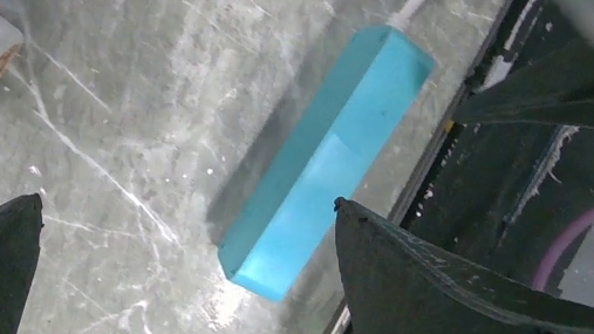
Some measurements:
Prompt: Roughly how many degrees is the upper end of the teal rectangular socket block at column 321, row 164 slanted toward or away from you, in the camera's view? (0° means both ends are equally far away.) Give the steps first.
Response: Ends: upper column 407, row 35; lower column 239, row 286
Axis, lower to upper (right, down, forward): [0.55, -0.84, -0.03]
Result: 0 deg

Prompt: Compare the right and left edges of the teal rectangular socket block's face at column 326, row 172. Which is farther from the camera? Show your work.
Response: Normal (right, down, forward): [0.29, 0.21, -0.93]
Result: the right edge

